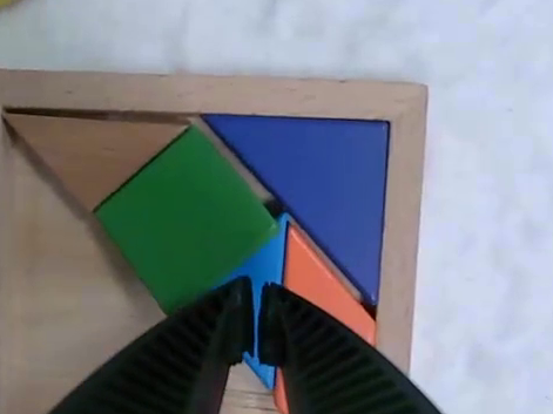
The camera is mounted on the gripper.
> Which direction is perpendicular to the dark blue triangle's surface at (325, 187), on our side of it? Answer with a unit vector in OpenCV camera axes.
[-0.05, 0.06, -1.00]
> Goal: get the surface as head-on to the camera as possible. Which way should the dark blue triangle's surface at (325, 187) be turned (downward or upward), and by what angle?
turn it up by 1 degree
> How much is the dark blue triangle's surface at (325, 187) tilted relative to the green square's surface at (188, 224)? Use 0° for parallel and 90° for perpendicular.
5 degrees
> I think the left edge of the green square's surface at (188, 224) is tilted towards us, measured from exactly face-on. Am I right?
no
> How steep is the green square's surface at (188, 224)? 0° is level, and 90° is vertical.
5 degrees
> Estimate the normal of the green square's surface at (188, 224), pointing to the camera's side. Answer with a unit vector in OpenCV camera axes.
[-0.11, 0.00, -0.99]
